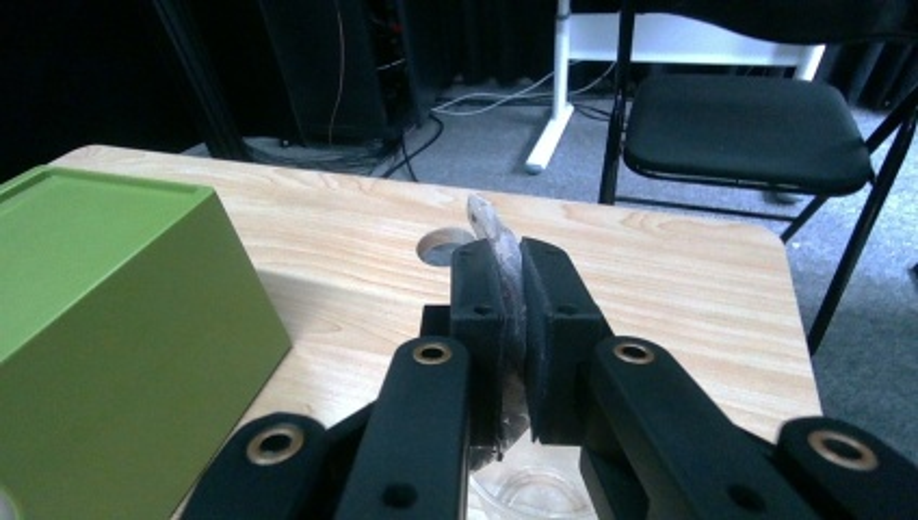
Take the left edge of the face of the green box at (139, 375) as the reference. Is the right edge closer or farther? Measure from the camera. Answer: farther
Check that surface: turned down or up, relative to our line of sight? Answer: down
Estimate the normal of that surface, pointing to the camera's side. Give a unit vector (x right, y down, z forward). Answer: [0.95, 0.14, -0.29]
